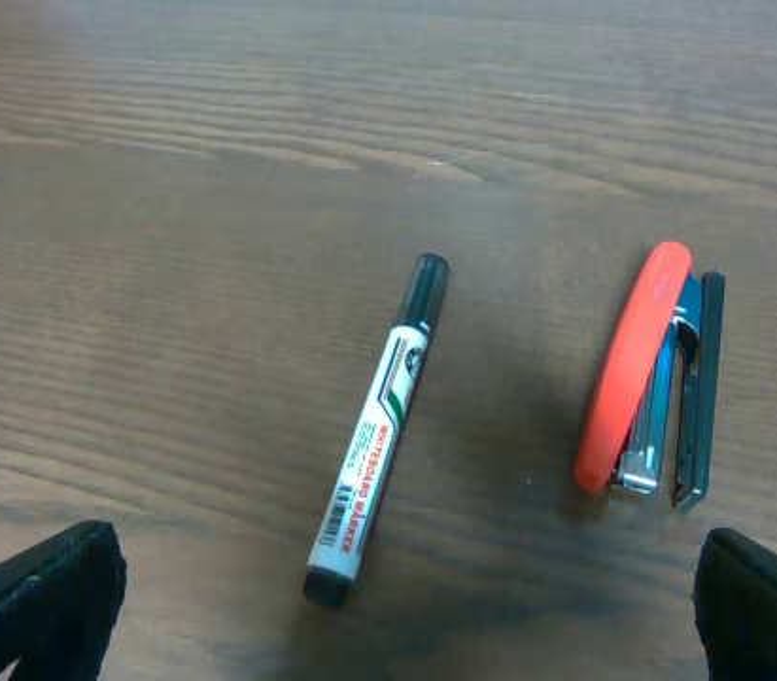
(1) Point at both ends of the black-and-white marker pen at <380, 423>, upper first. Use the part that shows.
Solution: <436, 256> and <320, 603>
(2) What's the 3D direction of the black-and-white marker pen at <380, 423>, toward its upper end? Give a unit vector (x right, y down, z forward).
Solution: x=0.29, y=-0.81, z=0.52
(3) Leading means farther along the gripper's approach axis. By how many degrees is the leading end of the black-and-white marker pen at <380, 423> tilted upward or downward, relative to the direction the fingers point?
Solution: Up by 31°
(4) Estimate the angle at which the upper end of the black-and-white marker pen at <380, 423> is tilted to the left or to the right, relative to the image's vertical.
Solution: Right by 18°
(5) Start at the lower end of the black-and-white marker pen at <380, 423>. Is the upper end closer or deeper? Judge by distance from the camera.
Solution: Deeper
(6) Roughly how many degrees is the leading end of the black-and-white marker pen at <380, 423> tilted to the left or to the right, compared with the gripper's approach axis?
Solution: Right by 18°
